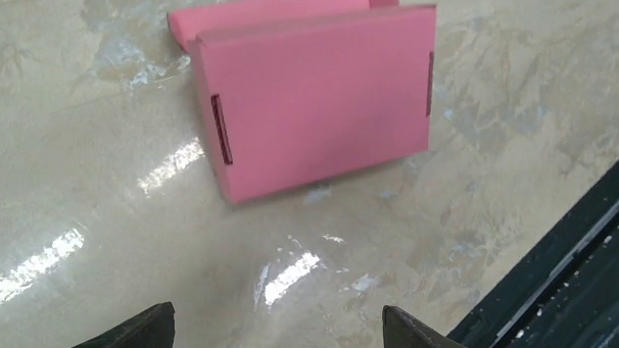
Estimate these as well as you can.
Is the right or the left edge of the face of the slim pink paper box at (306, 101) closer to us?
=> Left.
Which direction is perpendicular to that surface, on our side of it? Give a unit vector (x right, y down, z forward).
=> [0.40, 0.28, -0.87]
